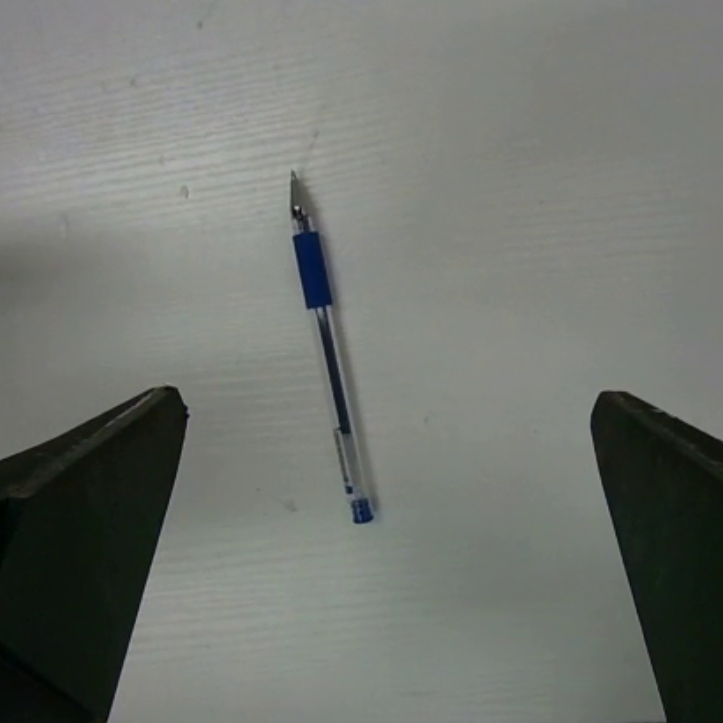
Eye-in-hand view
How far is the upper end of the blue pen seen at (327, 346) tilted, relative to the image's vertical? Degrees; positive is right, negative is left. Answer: -11
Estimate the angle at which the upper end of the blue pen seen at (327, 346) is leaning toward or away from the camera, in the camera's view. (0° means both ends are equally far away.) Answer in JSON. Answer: {"direction": "toward", "degrees": 3}
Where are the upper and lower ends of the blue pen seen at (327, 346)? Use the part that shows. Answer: (293, 171) and (363, 523)
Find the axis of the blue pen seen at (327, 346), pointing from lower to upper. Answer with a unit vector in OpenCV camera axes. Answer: (-0.19, -0.98, -0.08)
